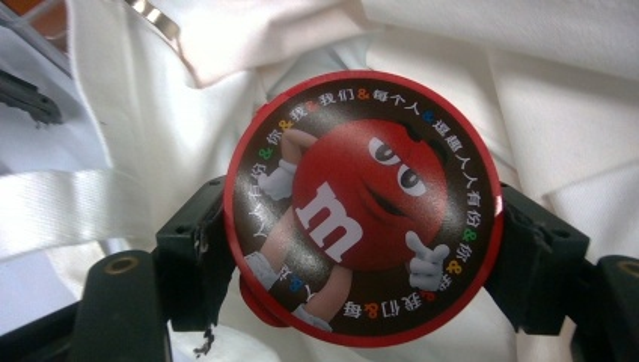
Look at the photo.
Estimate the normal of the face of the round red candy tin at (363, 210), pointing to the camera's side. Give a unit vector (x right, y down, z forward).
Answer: [-0.02, -0.16, -0.99]
